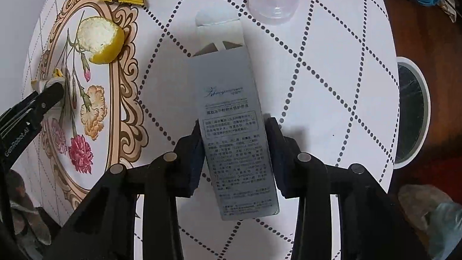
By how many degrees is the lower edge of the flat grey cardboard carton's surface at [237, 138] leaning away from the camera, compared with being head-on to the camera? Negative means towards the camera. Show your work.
Normal (right, down, forward): [-0.10, 0.10, -0.99]
Result: 9
